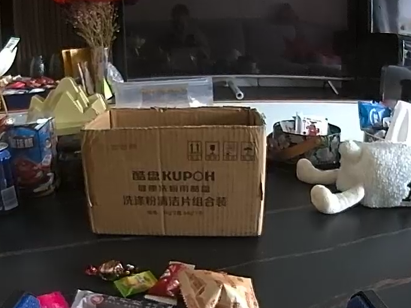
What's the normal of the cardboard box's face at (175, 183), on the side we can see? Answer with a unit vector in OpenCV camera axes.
[-0.03, 0.31, -0.95]

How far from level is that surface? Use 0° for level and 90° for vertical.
89°.

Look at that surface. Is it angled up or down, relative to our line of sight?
Down.

